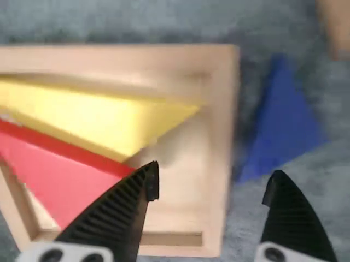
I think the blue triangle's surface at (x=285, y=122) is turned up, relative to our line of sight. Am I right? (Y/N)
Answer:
N
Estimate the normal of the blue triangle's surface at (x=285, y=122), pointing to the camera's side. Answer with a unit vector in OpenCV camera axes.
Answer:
(-0.07, 0.45, -0.89)
